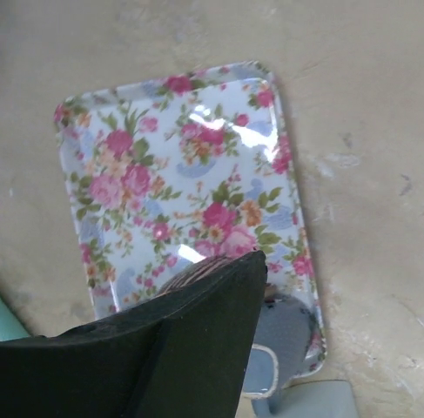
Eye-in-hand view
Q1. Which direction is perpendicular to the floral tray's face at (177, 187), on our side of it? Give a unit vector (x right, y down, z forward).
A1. [-0.42, 0.02, -0.91]

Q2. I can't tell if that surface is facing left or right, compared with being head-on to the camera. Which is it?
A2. left

